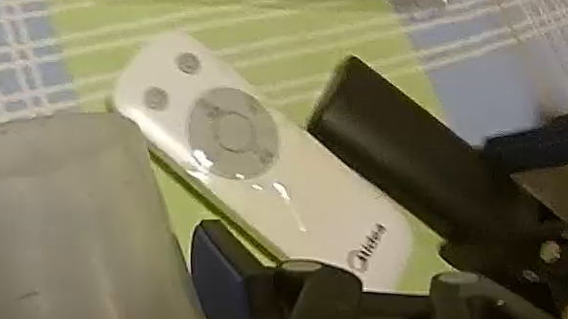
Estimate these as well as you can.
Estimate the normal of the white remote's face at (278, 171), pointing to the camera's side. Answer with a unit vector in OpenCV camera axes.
(0.44, -0.32, -0.84)
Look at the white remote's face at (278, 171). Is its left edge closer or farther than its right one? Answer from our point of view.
Closer
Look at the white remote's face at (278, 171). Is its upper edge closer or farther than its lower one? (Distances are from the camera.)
Farther
